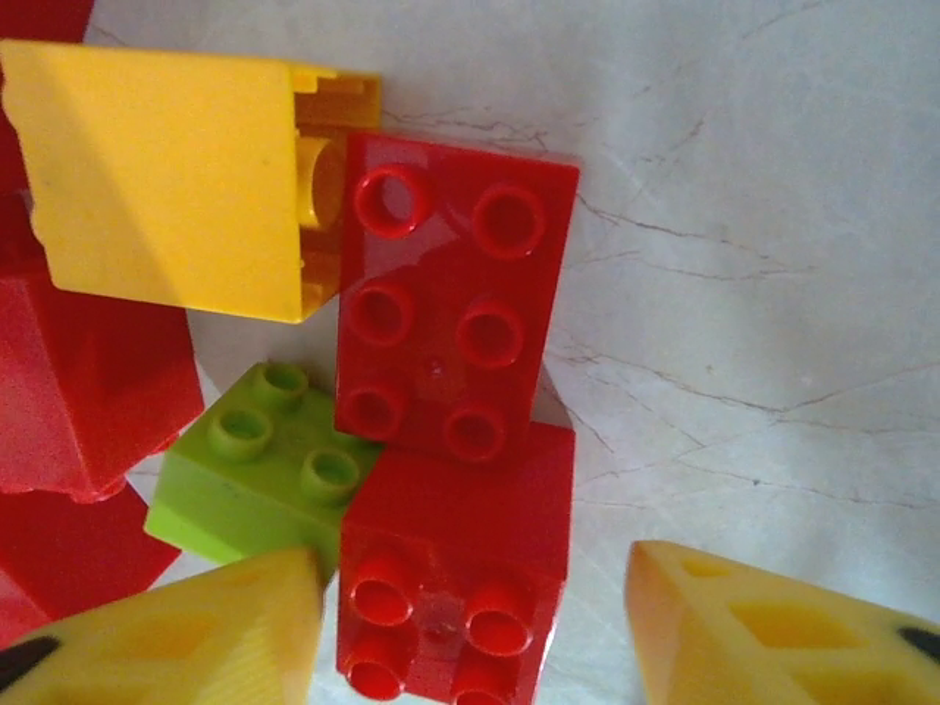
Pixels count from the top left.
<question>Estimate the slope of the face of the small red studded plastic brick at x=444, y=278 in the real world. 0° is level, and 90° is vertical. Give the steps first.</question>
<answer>Normal (right, down, forward): (-0.17, 0.39, -0.91)
Up: (-0.19, 0.38, -0.90)
Result: 1°</answer>
